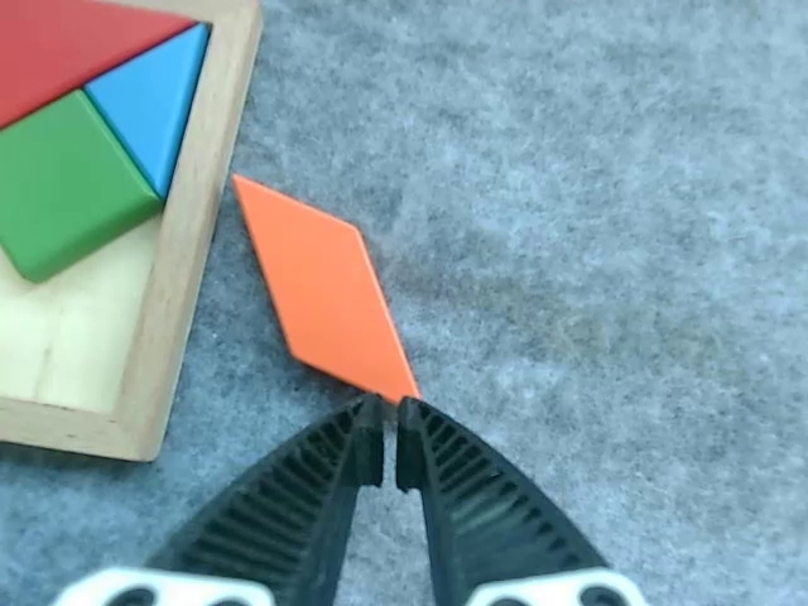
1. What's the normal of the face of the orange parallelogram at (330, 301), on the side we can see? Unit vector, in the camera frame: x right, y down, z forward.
(0.06, -0.12, -0.99)
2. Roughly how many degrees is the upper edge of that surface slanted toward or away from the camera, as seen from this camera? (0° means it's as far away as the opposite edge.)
7 degrees away from the camera
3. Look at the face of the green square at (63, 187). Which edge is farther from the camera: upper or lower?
the upper edge
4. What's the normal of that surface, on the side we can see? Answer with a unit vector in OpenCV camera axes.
(0.05, -0.19, -0.98)
